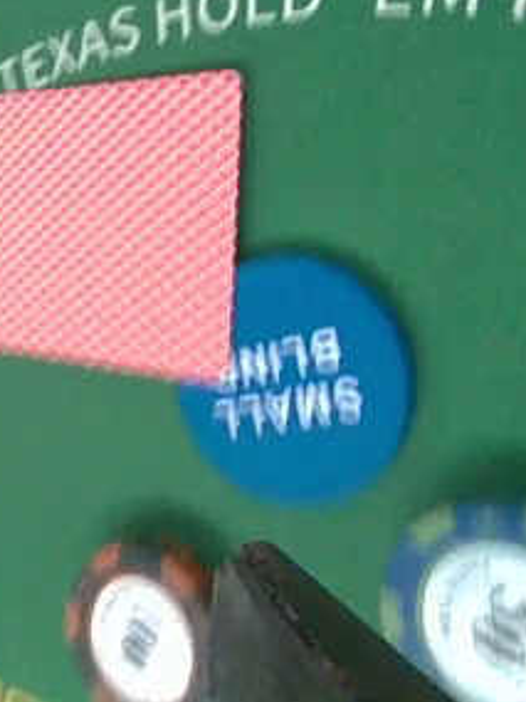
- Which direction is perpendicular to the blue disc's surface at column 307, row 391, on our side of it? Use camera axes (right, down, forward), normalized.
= (-0.50, 0.08, -0.86)
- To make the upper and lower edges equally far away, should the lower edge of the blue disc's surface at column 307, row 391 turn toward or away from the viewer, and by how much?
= Turn it 7° toward the viewer.
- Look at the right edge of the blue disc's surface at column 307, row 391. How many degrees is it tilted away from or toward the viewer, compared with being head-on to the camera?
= 28° toward.
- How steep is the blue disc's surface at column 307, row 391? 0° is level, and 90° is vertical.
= 2°.
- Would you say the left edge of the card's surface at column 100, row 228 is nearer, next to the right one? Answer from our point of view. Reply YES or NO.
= NO
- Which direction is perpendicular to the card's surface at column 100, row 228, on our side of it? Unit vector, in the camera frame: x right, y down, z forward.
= (-0.48, 0.08, -0.87)
